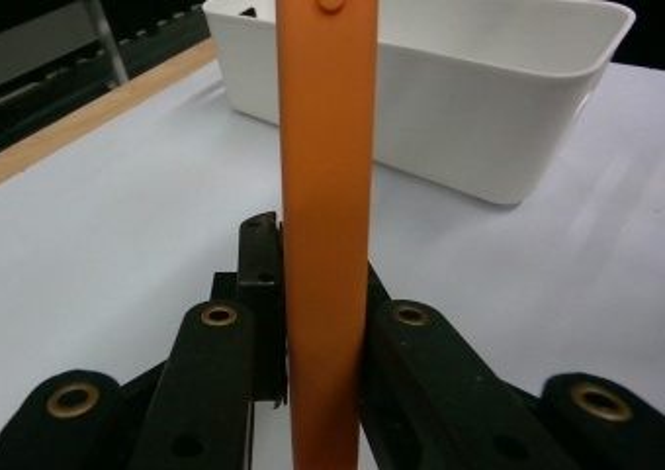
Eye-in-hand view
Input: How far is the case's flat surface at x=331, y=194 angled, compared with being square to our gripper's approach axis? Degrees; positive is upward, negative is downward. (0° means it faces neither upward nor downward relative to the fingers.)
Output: 0
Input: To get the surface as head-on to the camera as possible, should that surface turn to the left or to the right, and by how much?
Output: Turn it 8° left.
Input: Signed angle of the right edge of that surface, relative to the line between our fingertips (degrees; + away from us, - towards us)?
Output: -3
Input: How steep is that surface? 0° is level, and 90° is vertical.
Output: 62°.
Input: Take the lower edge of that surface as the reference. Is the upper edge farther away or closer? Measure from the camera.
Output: Closer.
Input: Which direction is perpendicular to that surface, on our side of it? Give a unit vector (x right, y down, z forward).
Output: (0.13, 0.32, -0.94)
